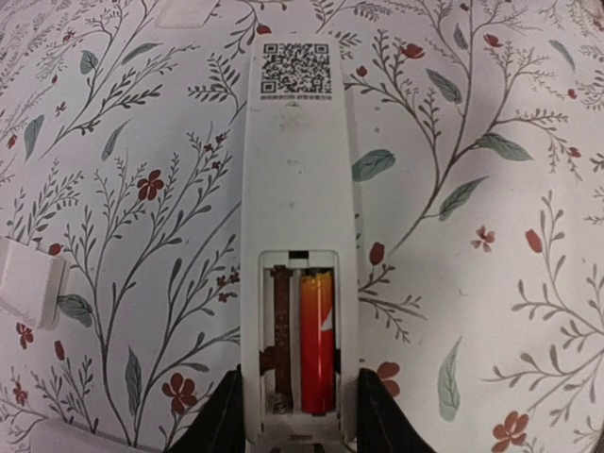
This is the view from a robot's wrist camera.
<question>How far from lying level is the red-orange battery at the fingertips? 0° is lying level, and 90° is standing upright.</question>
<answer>5 deg</answer>
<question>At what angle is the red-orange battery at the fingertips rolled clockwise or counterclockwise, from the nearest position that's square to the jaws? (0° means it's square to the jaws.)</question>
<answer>1 deg counterclockwise</answer>
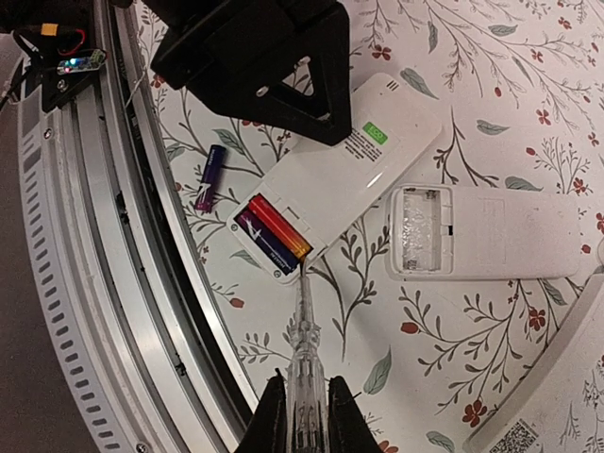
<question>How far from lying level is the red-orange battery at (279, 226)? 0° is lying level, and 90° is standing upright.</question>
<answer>1 deg</answer>
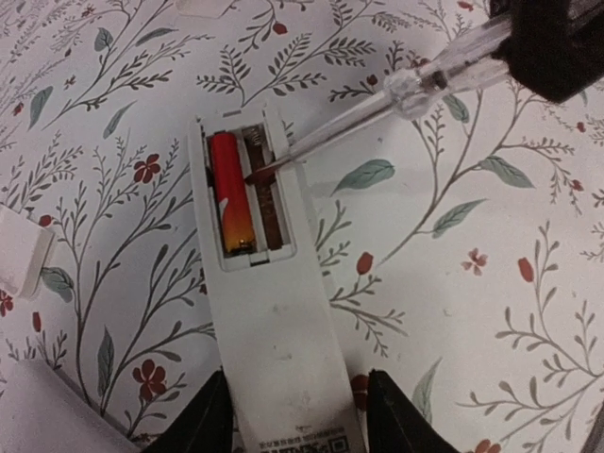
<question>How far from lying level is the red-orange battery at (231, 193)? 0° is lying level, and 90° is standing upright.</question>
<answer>2 deg</answer>
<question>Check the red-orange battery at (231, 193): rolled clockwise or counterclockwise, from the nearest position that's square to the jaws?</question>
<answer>counterclockwise</answer>
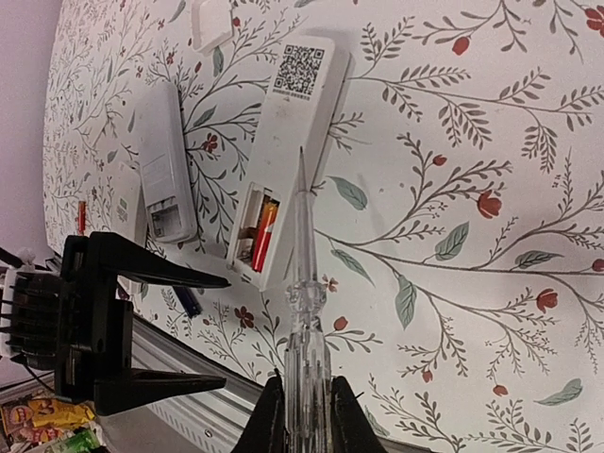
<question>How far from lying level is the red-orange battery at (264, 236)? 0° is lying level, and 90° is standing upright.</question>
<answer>0 deg</answer>
